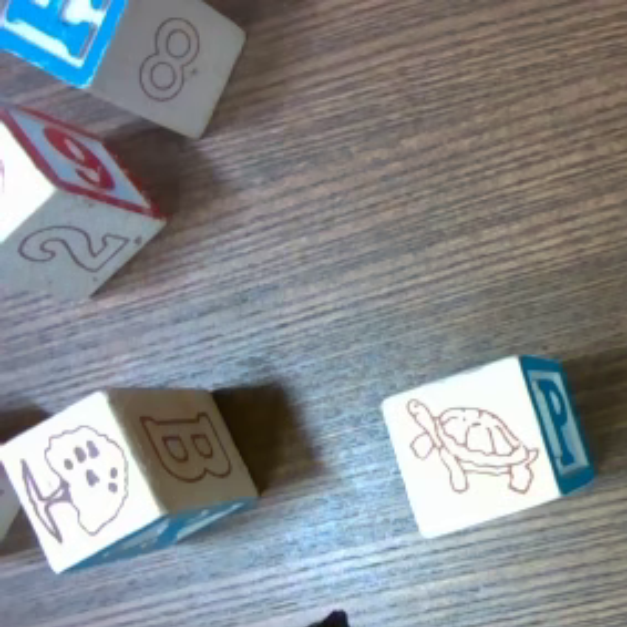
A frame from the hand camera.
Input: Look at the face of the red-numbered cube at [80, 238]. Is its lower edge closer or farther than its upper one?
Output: Farther
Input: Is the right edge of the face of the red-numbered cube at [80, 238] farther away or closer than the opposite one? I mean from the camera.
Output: Farther away
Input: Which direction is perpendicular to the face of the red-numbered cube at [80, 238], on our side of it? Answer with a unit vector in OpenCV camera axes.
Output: [0.49, 0.72, -0.50]
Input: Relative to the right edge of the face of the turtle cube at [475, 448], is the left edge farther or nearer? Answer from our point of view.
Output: Farther
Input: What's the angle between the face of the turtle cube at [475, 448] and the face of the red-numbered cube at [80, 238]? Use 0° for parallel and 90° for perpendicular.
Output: 86°
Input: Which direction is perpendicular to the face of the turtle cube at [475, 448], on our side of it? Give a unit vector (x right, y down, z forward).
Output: [-0.56, -0.10, -0.82]
